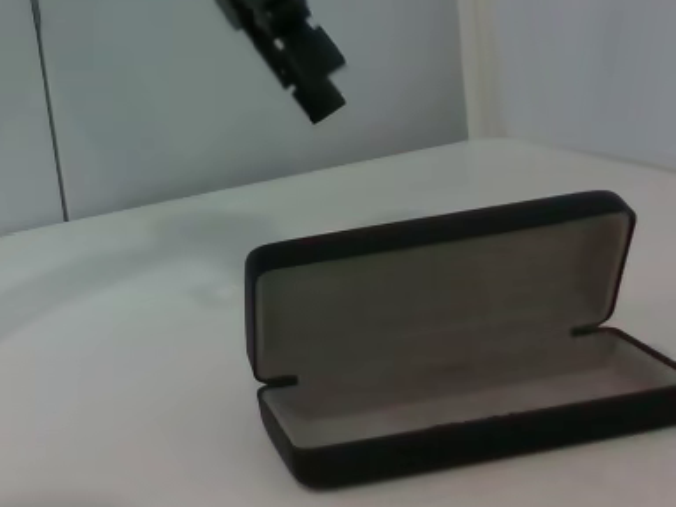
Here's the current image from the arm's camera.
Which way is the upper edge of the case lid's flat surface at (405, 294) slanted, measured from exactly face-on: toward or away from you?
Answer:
toward me
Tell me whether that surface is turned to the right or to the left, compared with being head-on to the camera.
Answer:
to the right
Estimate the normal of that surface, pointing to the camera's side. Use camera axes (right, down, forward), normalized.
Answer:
(0.29, 0.61, -0.74)
